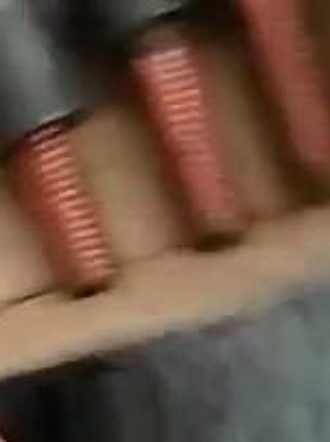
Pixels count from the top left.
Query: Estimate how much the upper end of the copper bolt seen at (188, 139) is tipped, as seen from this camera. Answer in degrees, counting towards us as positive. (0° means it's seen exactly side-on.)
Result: -5
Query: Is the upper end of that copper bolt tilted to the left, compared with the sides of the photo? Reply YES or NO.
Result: YES
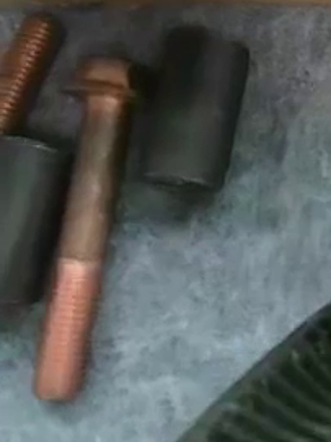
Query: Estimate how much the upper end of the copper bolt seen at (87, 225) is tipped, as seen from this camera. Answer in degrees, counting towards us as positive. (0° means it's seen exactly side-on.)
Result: -2
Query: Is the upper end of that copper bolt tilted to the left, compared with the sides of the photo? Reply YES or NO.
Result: NO
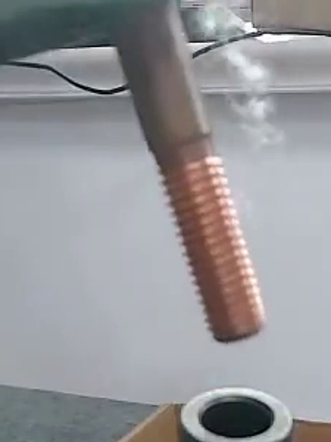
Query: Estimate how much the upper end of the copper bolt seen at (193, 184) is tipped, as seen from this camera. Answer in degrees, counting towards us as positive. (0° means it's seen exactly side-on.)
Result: 3
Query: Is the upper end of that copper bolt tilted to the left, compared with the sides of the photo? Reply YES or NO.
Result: YES
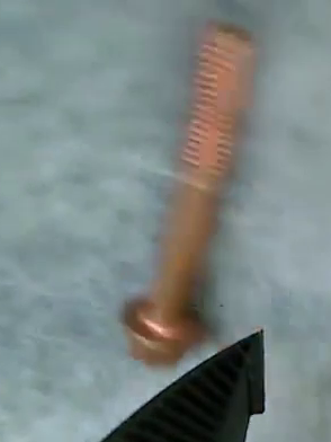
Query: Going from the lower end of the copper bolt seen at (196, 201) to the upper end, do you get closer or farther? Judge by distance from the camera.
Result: Closer.
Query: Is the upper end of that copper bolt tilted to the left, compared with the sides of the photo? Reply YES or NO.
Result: NO
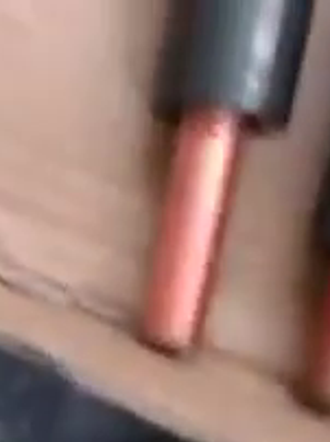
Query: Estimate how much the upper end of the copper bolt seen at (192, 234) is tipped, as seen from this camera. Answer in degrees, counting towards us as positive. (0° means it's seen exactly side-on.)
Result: -6
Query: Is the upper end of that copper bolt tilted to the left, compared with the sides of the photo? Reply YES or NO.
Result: NO
